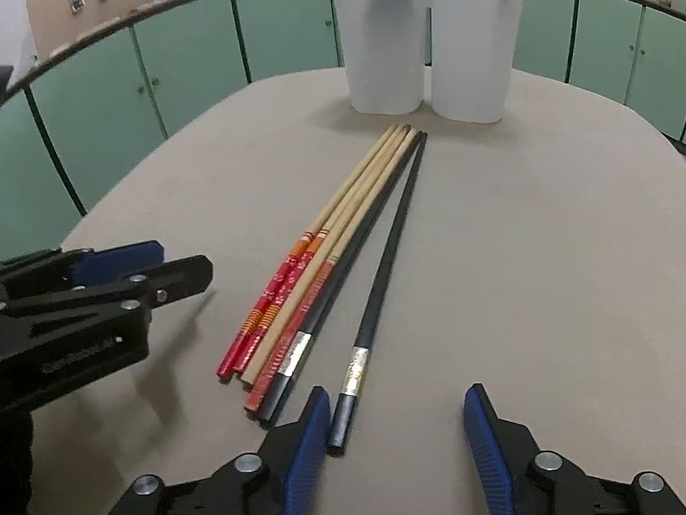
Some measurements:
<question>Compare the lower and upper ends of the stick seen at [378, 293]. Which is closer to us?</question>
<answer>the lower end</answer>
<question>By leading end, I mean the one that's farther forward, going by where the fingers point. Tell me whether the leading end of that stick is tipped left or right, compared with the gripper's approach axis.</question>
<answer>right</answer>
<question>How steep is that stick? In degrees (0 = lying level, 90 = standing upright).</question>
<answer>0°</answer>
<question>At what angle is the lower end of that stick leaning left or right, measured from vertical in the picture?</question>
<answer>left by 16°</answer>
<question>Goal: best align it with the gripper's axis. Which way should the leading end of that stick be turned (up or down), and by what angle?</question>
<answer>turn it down by 36°</answer>
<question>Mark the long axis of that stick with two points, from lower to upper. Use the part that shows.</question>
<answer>[333, 454] and [425, 134]</answer>
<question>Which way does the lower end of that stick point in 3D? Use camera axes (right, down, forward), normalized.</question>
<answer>(-0.28, 0.68, -0.68)</answer>
